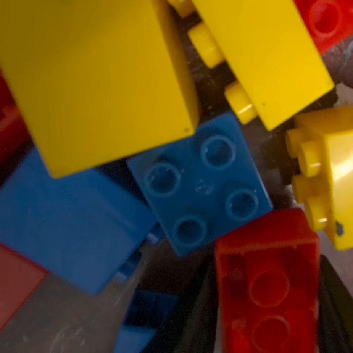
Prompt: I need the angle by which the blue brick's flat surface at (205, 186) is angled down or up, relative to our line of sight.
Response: 24° down

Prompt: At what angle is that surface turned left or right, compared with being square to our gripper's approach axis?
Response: 9° right

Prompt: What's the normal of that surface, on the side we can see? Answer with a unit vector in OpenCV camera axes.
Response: x=-0.15, y=0.37, z=-0.92

